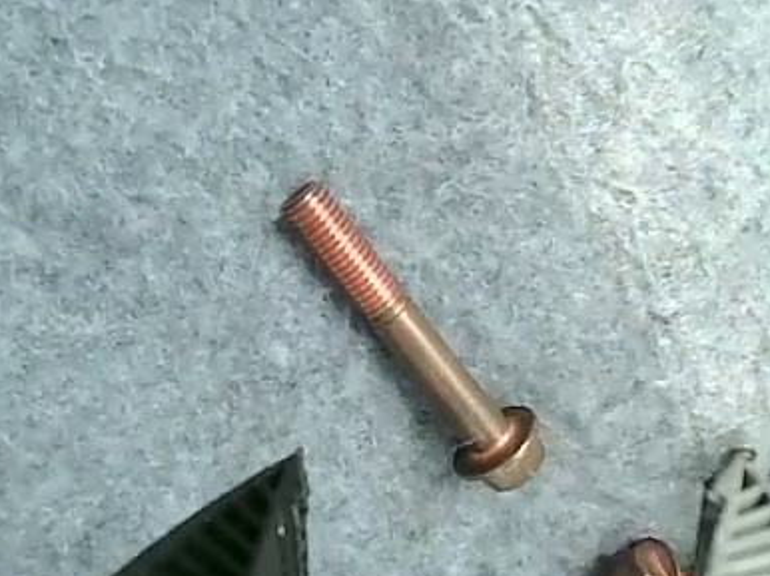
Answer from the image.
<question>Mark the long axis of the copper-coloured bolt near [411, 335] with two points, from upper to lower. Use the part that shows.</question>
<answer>[297, 190] and [526, 481]</answer>
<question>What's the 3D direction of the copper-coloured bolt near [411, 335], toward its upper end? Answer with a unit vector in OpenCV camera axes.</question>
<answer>[-0.59, -0.75, -0.28]</answer>
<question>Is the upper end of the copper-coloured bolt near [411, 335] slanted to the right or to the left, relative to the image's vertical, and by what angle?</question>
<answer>38 degrees left</answer>
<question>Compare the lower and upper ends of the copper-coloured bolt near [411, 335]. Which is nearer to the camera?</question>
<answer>upper</answer>
